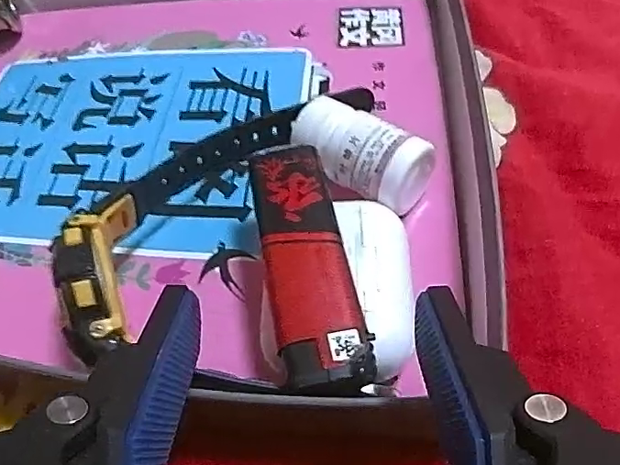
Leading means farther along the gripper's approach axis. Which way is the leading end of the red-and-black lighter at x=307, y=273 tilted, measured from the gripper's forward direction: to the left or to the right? to the left
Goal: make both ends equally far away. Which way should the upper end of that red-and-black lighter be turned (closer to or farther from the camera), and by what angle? turn it 33° closer to the camera
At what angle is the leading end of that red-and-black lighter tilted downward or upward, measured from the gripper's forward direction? 31° upward
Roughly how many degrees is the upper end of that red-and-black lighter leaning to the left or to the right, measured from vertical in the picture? 13° to the left
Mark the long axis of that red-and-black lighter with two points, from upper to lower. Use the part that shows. x=280, y=149 and x=336, y=397
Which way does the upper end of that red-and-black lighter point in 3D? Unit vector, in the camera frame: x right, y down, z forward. x=-0.19, y=-0.80, z=0.57
